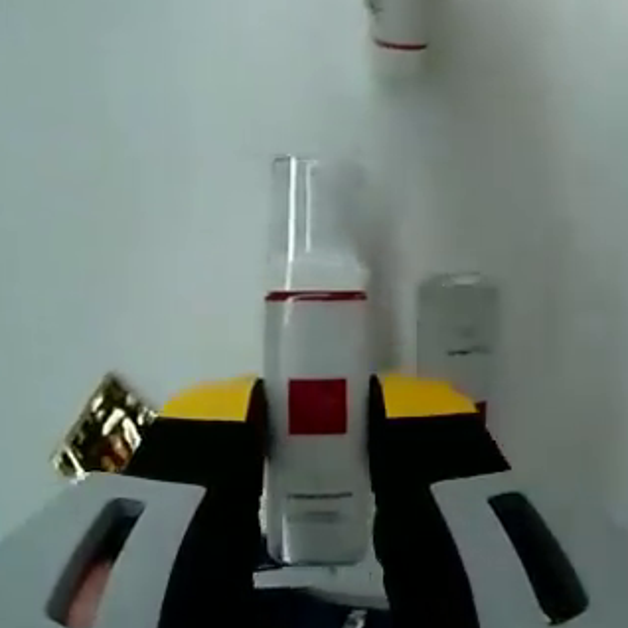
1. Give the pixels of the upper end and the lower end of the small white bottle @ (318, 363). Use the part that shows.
(307, 157) and (326, 564)
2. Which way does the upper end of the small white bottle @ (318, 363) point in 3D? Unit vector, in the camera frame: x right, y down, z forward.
(-0.05, -0.98, 0.20)
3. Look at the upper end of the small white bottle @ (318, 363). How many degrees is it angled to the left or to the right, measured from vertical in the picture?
3° left
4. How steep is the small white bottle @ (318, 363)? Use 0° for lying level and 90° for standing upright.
12°
